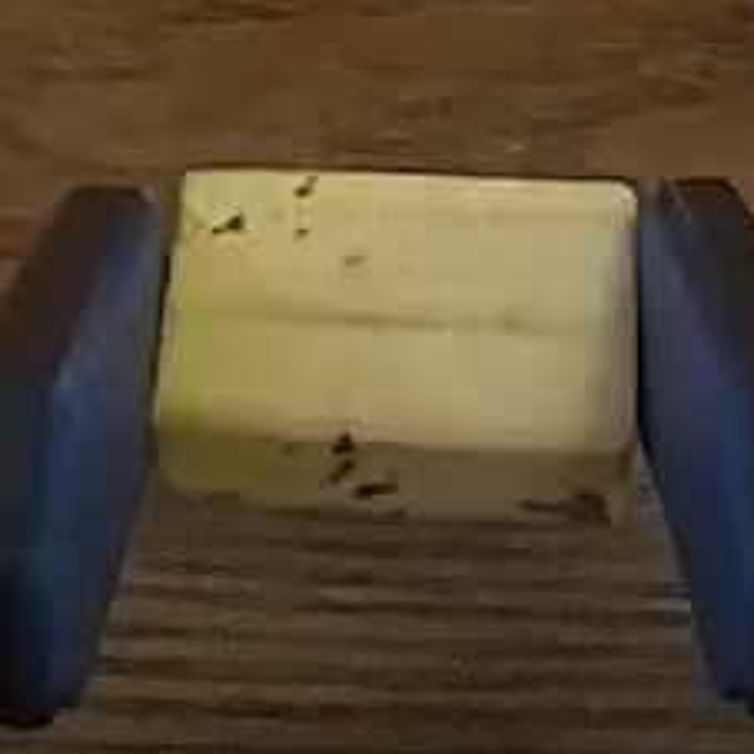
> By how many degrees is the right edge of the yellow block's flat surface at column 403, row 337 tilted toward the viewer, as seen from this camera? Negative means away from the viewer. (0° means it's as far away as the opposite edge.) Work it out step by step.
Normal (right, down, forward): (-0.03, -0.54, -0.84)
Result: 2
